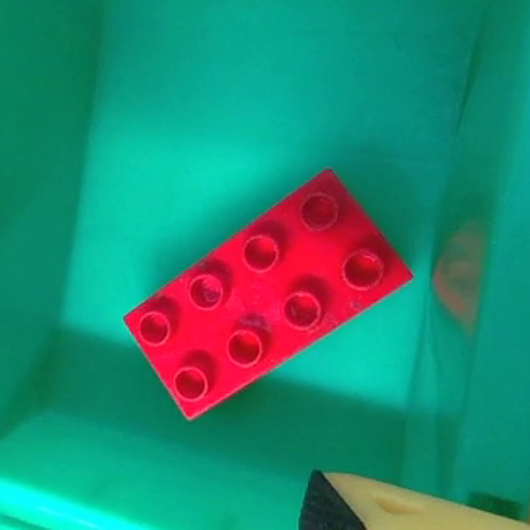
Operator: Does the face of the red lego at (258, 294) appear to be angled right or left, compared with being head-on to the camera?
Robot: Left.
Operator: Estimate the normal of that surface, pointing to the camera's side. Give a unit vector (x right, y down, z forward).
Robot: x=-0.20, y=-0.01, z=-0.98
